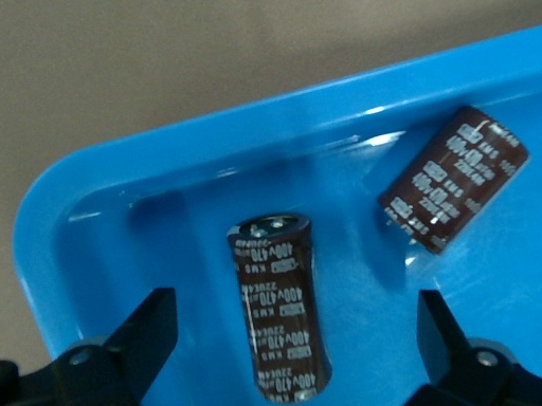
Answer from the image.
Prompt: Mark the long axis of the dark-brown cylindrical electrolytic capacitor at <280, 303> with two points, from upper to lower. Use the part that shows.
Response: <269, 215> and <292, 403>

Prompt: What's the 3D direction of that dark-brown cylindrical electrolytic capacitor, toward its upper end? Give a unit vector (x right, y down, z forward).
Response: (-0.12, -0.95, -0.28)

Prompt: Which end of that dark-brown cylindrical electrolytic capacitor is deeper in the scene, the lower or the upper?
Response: lower

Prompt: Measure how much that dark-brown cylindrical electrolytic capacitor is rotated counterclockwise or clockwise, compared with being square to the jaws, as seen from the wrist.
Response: 4° CCW

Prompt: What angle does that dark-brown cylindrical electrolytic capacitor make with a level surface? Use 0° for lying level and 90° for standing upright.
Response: 2°

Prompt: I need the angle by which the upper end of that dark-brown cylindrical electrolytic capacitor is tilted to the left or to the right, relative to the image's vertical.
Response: 7° left

